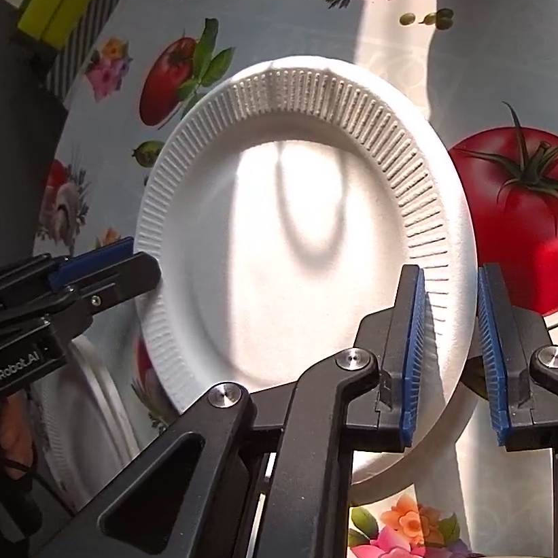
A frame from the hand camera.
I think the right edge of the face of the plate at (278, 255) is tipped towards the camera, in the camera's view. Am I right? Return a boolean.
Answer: true
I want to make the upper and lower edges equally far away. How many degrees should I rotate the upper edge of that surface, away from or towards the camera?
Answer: turn it 5° towards the camera
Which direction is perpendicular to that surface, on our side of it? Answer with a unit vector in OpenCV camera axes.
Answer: (-0.63, -0.01, -0.78)
